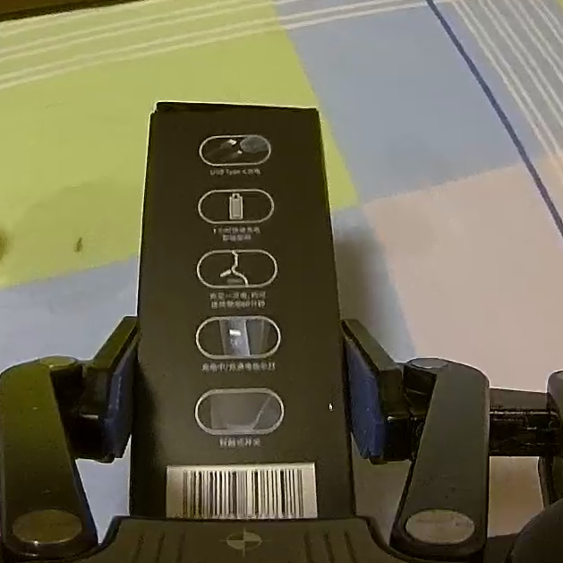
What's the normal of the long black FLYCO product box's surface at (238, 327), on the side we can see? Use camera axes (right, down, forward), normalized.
x=0.09, y=-0.45, z=-0.89
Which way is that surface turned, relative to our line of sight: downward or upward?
Upward.
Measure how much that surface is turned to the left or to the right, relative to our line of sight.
2° to the right.
